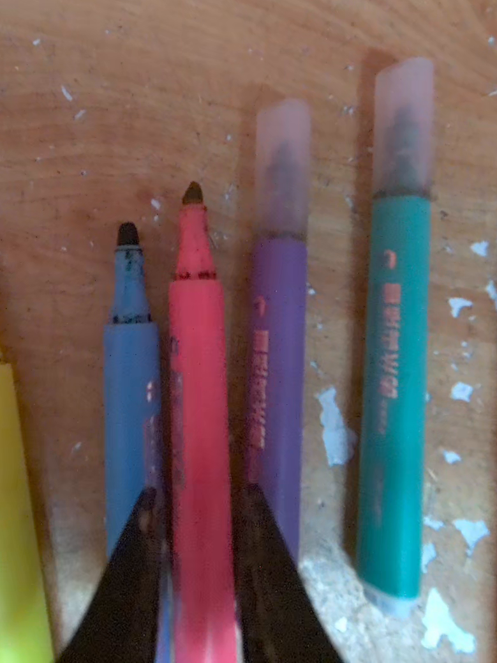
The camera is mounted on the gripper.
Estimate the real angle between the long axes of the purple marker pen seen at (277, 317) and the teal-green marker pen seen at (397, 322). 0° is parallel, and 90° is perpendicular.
2°
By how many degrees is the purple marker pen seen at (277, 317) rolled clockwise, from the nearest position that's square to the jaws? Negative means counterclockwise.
4
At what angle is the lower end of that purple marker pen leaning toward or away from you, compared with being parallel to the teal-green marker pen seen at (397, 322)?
1° toward me
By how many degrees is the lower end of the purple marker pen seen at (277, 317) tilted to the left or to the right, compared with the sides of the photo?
2° to the left
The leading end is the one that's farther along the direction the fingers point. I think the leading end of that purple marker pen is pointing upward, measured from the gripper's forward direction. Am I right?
Yes
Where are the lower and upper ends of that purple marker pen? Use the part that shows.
(271, 556) and (283, 99)
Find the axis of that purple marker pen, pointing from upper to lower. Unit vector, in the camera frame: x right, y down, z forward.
x=-0.05, y=1.00, z=0.01
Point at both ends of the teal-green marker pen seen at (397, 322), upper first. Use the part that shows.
(408, 59) and (386, 612)
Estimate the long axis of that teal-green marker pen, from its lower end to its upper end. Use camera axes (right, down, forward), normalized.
x=0.09, y=-1.00, z=-0.03
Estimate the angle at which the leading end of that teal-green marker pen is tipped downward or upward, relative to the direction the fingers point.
58° upward
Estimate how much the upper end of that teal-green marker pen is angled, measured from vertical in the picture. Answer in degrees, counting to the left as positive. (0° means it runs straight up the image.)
-2
